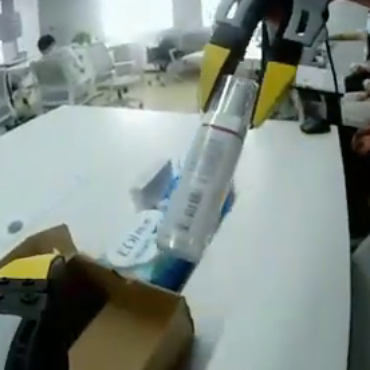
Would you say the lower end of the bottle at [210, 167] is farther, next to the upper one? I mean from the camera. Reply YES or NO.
NO
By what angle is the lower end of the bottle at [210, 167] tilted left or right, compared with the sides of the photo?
19 degrees left
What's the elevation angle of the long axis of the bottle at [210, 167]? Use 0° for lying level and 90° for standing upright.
42 degrees
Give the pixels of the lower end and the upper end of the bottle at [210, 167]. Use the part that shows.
[180, 258] and [241, 76]
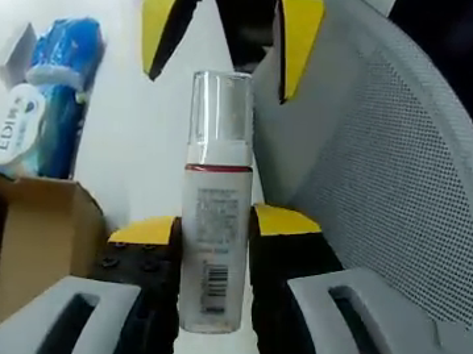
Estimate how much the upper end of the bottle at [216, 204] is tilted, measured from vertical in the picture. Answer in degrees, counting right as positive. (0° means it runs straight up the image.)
3
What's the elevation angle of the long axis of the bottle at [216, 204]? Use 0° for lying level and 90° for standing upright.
26 degrees
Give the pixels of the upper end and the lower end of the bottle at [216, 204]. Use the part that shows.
[222, 72] and [207, 332]
